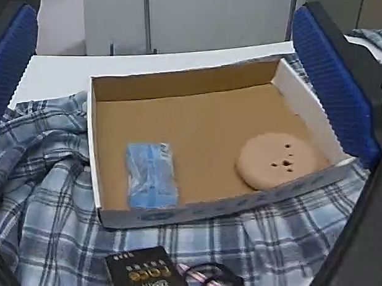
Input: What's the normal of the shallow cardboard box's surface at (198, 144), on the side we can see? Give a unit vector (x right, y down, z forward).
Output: [0.08, -0.65, -0.75]
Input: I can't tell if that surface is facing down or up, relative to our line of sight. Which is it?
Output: Up
